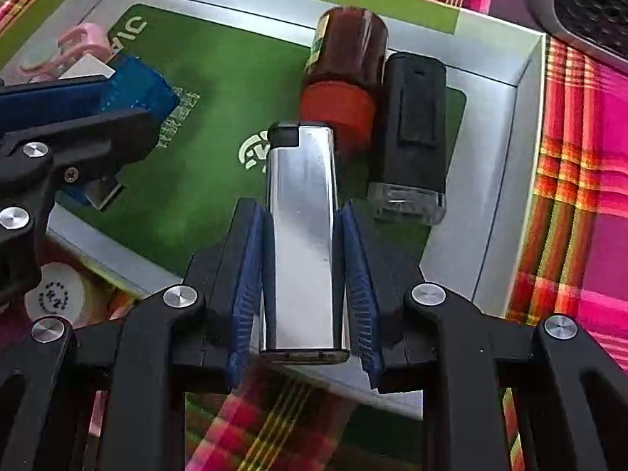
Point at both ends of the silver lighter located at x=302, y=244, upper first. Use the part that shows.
x=302, y=123 and x=301, y=364
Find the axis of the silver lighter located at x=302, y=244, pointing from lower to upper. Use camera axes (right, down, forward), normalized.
(-0.01, -0.94, 0.35)
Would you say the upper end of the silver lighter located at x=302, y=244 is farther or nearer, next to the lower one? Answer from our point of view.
farther
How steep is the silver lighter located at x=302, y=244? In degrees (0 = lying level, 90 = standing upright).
1°
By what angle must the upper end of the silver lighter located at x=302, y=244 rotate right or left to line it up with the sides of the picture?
0°
